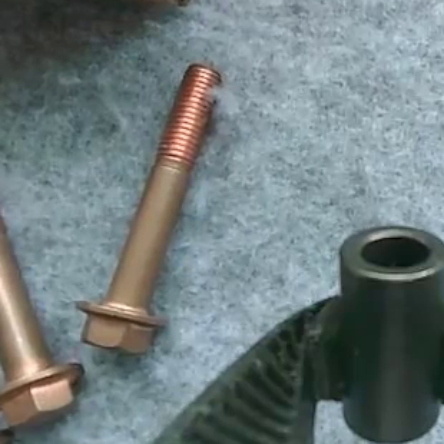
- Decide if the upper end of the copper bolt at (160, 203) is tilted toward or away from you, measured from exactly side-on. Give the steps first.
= Ends: upper (205, 66); lower (113, 349)
Axis, lower to upper (right, down, forward): x=0.26, y=-0.95, z=0.17
Result: away
